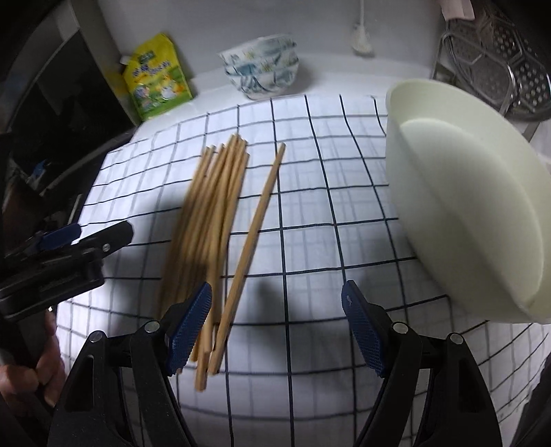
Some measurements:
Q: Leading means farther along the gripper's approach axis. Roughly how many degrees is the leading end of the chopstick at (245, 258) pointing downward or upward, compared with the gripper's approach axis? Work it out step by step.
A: Ends: upper (283, 143); lower (212, 374)
Axis, lower to upper (right, down, forward): x=0.24, y=-0.86, z=0.45
Fingers: x=0.00, y=-0.21, z=0.98
Result: Upward by 51 degrees.
